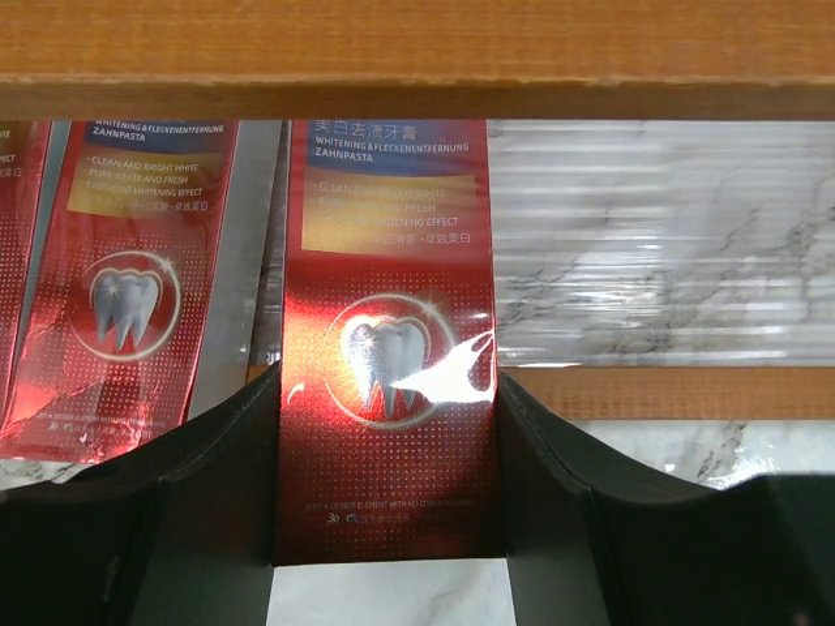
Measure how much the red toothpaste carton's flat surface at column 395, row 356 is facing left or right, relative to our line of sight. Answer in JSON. {"direction": "right", "degrees": 3}
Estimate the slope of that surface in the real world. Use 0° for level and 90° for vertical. 7°
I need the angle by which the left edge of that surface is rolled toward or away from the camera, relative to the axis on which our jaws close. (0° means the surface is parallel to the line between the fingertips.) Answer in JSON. {"direction": "toward", "degrees": 6}
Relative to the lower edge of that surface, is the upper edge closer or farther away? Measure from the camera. farther away
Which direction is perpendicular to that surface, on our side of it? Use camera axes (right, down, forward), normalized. x=0.10, y=-0.25, z=-0.96
